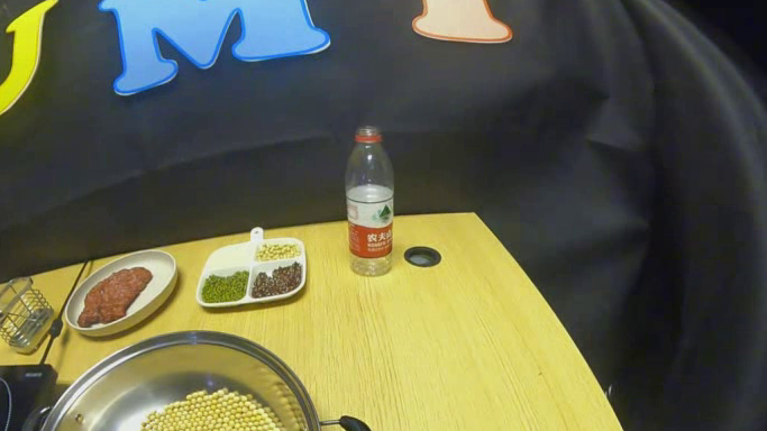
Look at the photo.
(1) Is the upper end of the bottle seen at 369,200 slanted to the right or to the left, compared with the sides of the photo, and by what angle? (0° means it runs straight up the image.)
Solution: Left by 2°
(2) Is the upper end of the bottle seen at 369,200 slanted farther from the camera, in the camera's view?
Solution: No
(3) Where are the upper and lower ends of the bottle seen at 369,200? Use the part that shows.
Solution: 365,126 and 371,275
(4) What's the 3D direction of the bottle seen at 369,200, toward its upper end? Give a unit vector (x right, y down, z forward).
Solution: (-0.01, -0.96, -0.27)
